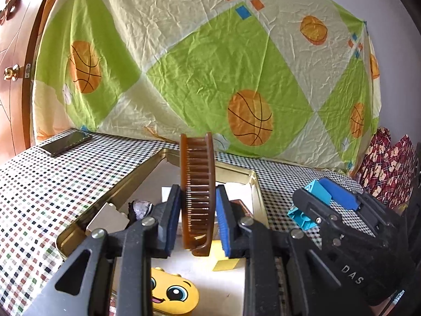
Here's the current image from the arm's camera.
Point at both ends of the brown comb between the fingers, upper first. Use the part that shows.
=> [197, 132] and [198, 256]
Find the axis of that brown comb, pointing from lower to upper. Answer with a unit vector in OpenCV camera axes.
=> x=-0.01, y=-1.00, z=-0.03
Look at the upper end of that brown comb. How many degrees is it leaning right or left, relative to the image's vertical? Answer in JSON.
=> {"direction": "left", "degrees": 1}
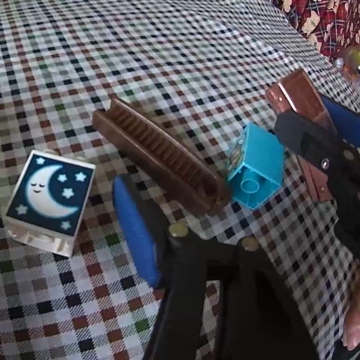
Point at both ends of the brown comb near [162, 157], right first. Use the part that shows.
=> [221, 211] and [100, 105]
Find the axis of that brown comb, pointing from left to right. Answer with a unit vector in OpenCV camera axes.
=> x=0.75, y=0.66, z=-0.06
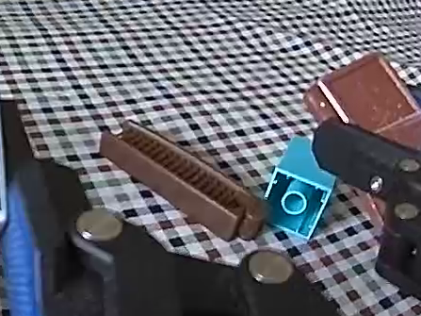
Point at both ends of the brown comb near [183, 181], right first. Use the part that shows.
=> [260, 232] and [106, 129]
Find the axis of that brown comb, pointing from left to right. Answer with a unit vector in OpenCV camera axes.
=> x=0.78, y=0.48, z=-0.40
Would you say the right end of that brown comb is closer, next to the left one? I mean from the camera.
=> Yes.
